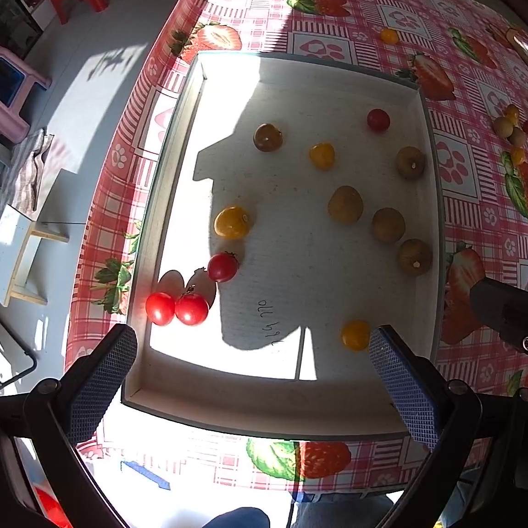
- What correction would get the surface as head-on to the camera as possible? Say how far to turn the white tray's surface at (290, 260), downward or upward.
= turn it 8° down
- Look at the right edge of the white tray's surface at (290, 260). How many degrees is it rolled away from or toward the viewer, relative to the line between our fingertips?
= 3° toward
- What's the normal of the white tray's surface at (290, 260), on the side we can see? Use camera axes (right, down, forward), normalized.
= (0.00, -0.13, -0.99)
